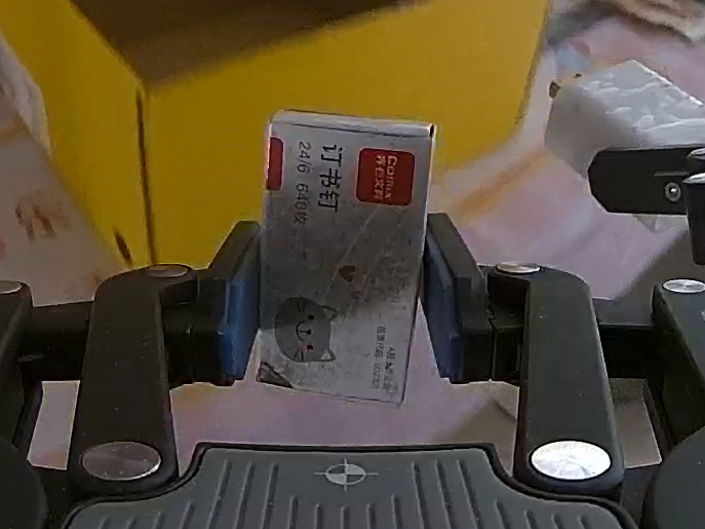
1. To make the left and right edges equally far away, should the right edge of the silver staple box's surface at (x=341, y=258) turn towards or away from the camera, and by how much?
Turn it 9 deg away from the camera
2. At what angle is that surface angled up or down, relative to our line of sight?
18 deg down
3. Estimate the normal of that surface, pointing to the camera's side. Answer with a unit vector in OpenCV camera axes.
x=-0.14, y=0.31, z=-0.94
